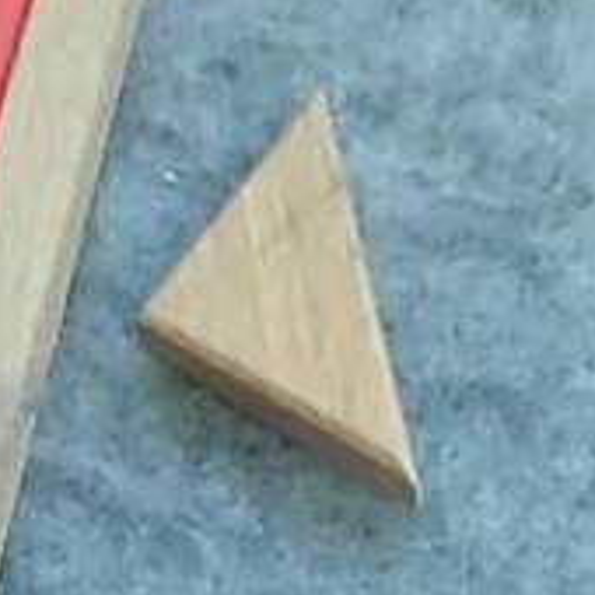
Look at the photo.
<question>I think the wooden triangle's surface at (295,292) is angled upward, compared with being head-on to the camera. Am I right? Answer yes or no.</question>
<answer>yes</answer>
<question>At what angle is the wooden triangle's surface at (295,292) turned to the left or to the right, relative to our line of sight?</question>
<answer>0°</answer>
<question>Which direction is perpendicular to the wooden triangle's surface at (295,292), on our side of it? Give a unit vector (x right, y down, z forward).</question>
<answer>x=0.00, y=-0.48, z=-0.88</answer>
